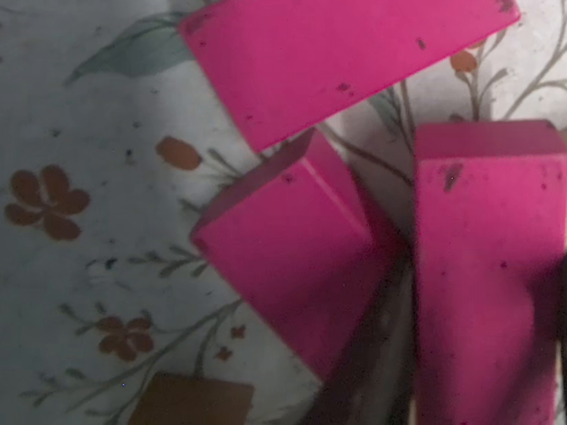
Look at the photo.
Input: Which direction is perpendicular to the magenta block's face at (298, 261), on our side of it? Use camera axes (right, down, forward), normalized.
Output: [-0.16, 0.54, -0.83]
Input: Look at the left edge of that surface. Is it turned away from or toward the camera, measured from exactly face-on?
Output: Away from the camera.
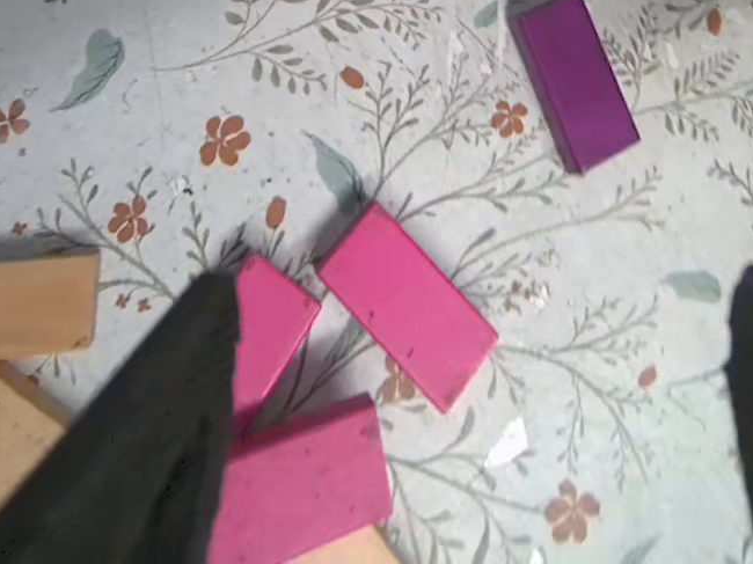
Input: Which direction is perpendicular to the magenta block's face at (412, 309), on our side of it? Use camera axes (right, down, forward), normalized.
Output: [0.20, 0.10, -0.98]
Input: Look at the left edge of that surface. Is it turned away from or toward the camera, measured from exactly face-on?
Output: Toward the camera.
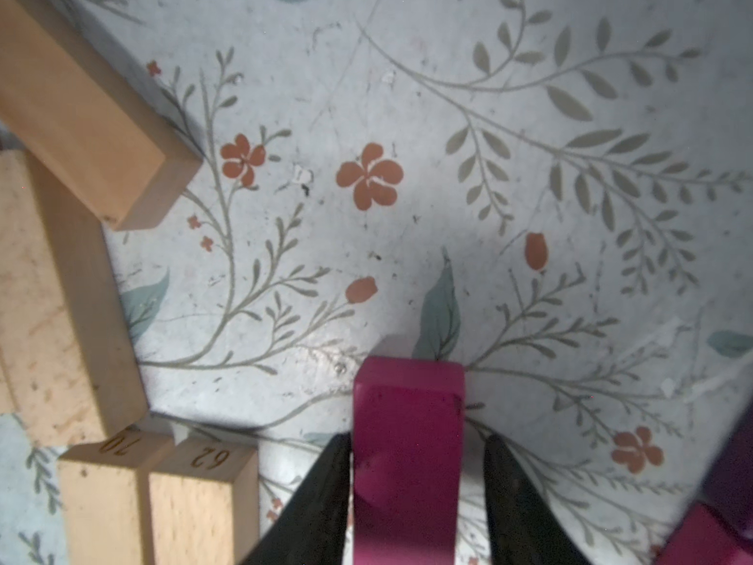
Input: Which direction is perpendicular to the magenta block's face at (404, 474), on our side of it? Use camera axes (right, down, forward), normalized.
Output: [-0.21, 0.19, -0.96]
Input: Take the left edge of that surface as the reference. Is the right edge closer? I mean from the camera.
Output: Yes.
